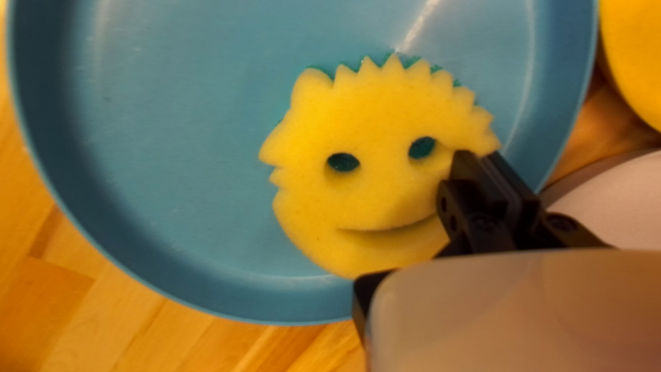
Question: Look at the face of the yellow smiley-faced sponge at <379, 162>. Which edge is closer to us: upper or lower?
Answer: Upper.

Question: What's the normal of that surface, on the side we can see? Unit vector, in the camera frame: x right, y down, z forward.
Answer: x=0.02, y=0.39, z=-0.92

